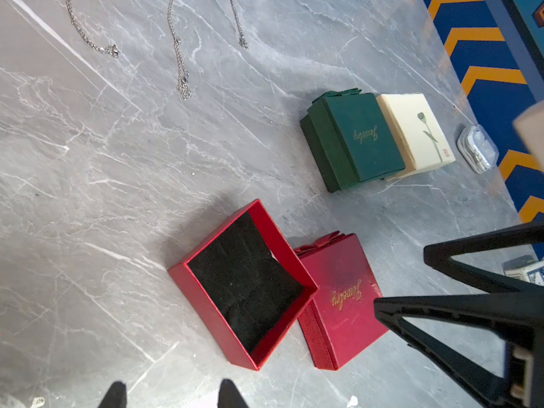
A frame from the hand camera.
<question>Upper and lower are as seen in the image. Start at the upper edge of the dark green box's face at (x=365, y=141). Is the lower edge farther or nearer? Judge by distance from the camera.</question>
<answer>nearer</answer>
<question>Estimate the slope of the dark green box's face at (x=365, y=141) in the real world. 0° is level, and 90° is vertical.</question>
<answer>0°</answer>
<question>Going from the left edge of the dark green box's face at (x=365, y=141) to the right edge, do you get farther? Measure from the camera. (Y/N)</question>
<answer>Y</answer>
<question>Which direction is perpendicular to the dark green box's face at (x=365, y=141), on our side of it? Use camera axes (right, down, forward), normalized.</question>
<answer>x=0.63, y=-0.34, z=-0.70</answer>
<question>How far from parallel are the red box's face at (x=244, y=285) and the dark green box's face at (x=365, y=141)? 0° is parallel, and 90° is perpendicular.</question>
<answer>11°</answer>
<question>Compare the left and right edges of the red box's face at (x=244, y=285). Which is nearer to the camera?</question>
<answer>left</answer>
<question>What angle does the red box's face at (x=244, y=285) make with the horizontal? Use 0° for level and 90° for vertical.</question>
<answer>11°</answer>
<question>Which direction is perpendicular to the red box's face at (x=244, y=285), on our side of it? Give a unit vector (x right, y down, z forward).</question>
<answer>x=0.53, y=-0.23, z=-0.82</answer>
